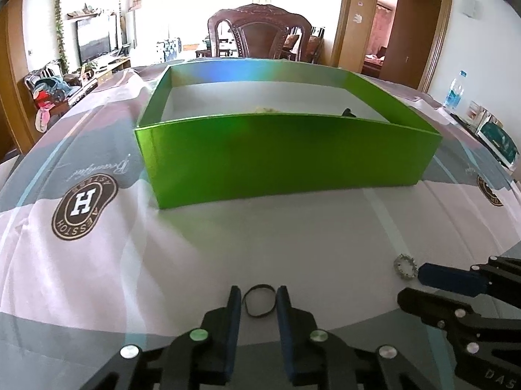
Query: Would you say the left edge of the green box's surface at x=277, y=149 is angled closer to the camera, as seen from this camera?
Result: Yes.
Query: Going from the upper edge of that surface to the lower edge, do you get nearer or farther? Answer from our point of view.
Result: Farther.
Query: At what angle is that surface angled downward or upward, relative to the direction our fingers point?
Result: Down by 40°.
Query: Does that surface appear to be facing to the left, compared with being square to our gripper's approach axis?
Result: No.
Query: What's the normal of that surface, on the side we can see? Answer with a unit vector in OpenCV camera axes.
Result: (0.23, 0.70, -0.68)
